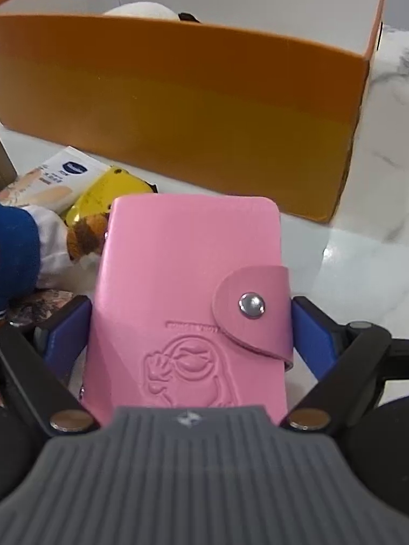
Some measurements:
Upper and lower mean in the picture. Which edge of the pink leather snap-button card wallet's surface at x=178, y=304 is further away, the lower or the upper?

The upper edge.

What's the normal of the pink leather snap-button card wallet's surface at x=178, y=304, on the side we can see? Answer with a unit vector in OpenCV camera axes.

[0.02, -0.42, -0.91]

